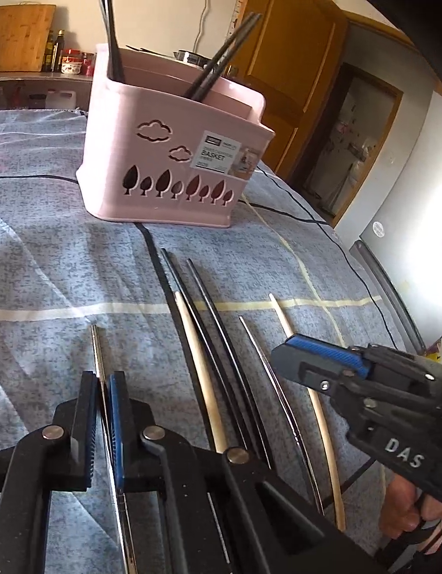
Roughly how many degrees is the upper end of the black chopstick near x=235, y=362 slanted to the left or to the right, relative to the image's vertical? Left by 22 degrees.
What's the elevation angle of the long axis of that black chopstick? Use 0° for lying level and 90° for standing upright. 1 degree.
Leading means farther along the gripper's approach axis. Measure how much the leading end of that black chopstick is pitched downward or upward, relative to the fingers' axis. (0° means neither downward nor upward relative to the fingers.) Up by 41 degrees.
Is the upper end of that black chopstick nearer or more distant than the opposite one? More distant.
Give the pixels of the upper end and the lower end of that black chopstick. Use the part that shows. x=187, y=258 and x=270, y=469
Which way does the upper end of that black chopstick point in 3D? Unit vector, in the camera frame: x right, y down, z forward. [-0.42, -0.78, 0.47]
